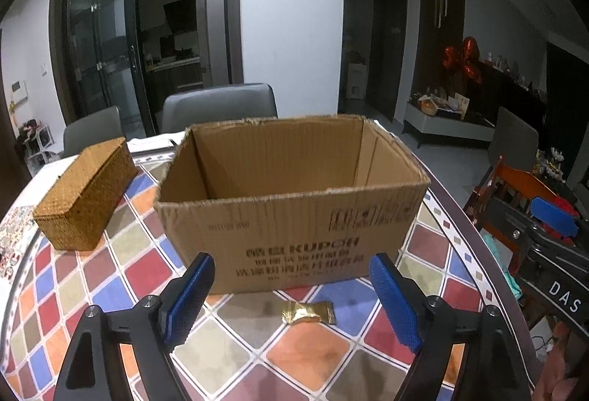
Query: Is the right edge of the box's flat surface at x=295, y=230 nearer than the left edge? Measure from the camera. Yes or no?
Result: No
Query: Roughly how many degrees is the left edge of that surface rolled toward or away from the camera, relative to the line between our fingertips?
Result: 7° toward the camera
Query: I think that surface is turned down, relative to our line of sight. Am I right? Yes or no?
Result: Yes
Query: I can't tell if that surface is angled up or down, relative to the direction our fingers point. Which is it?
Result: Down
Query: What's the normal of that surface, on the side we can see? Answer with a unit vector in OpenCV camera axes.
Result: (0.14, 0.67, -0.73)
